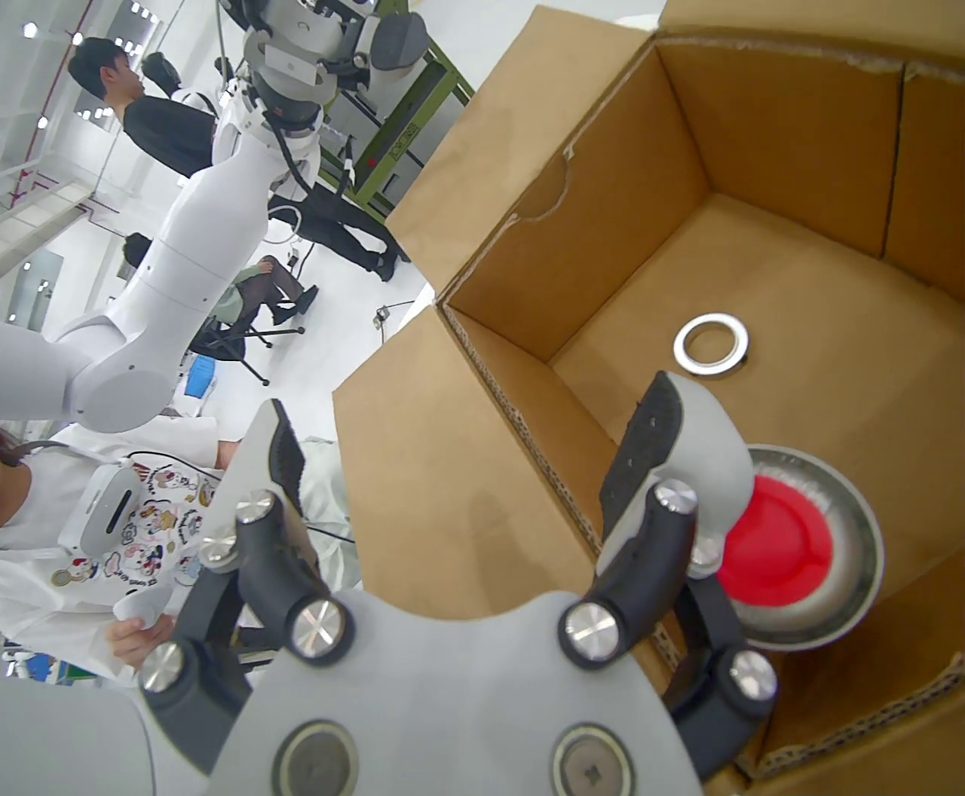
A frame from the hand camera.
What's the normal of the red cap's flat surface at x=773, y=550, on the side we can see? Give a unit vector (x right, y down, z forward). x=-0.61, y=-0.17, z=-0.78
